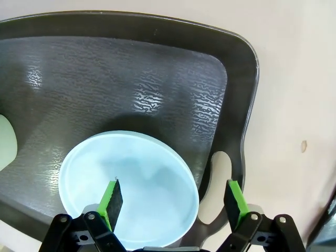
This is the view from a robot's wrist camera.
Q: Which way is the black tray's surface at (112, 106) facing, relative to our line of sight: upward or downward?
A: downward
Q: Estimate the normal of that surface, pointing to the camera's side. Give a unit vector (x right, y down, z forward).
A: [-0.01, 0.25, -0.97]
